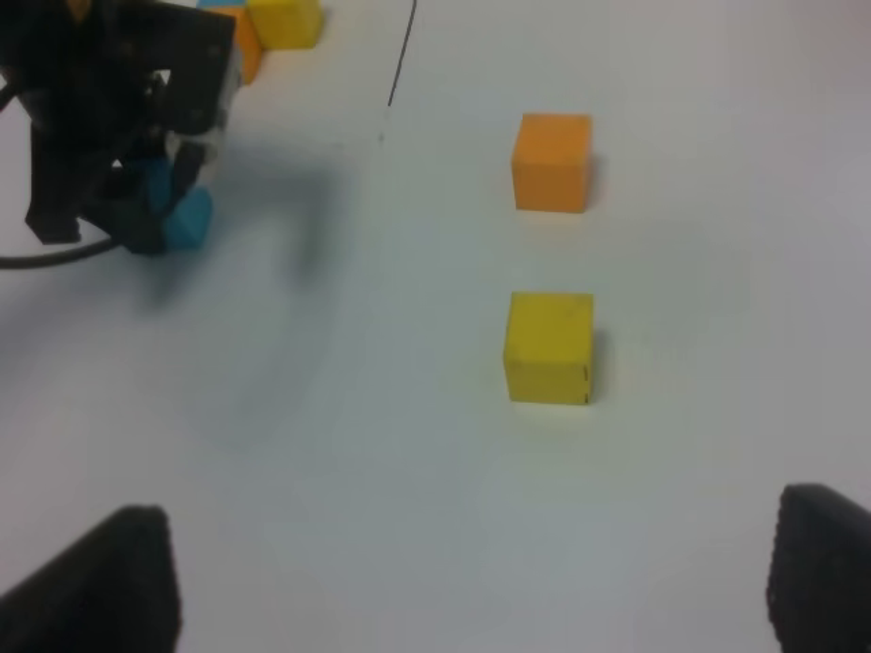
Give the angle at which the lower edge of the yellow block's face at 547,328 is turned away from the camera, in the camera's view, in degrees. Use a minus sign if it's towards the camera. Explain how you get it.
Normal (right, down, forward): x=-0.14, y=-0.56, z=-0.81
Result: -34

